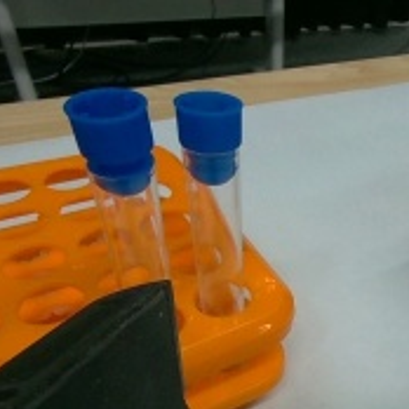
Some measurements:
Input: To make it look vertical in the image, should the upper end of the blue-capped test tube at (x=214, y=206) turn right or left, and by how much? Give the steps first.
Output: Ends: upper (x=206, y=92); lower (x=223, y=314)
Result: turn it right by 4°
